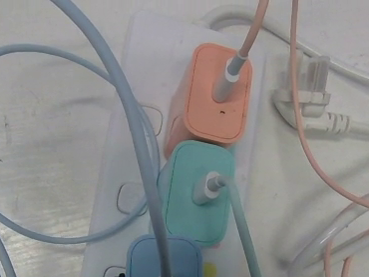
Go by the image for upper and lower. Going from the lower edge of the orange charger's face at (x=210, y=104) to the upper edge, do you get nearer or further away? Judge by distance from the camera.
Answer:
further away
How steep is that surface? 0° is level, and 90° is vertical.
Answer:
4°
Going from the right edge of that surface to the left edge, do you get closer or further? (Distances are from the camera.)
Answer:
closer
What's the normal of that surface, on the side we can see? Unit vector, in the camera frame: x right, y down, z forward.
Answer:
[0.15, -0.30, -0.94]
